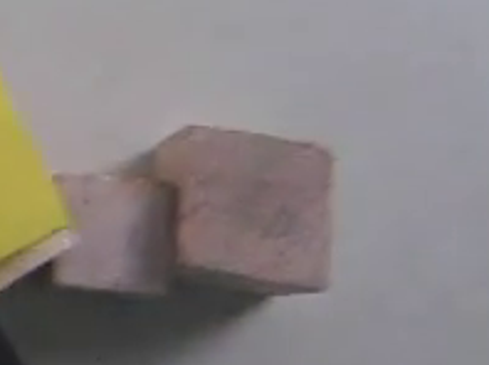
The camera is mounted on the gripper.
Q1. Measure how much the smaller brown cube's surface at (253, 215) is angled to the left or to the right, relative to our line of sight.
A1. 19° right

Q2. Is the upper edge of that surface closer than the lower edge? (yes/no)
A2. No

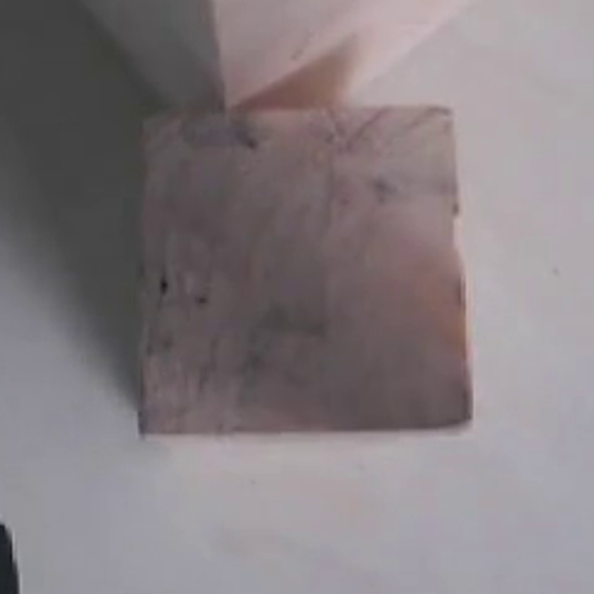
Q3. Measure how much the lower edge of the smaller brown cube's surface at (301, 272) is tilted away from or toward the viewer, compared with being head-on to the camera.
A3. 10° toward

